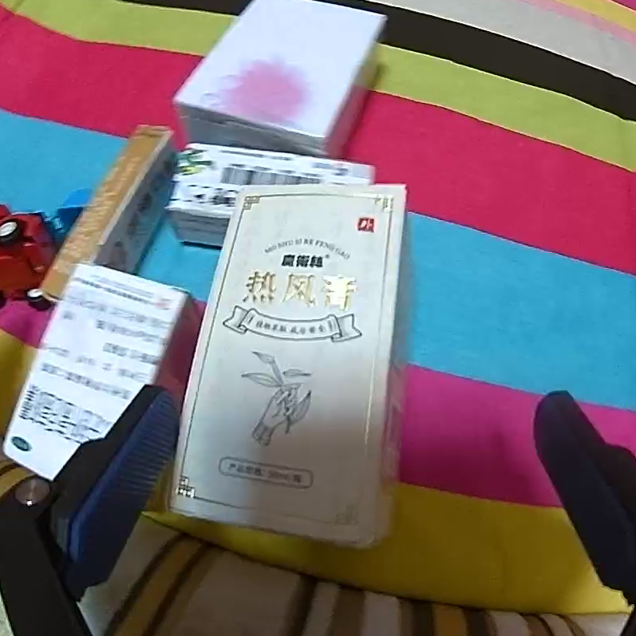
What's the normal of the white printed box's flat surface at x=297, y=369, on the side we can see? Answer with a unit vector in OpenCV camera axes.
x=-0.16, y=-0.36, z=-0.92
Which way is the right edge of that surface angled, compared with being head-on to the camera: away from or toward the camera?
Toward the camera
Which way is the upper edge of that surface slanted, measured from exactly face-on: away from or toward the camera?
Away from the camera
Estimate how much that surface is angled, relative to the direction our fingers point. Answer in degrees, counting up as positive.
43
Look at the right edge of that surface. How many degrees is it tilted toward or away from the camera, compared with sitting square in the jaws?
Toward the camera by 5°
